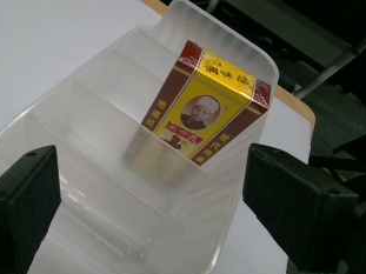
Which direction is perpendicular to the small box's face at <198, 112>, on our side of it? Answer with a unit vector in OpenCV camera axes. [-0.24, 0.70, -0.68]
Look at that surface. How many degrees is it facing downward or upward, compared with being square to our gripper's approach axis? 32° down.
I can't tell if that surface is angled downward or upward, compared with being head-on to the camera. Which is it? Down.
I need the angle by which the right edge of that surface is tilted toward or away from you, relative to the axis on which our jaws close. 22° toward.
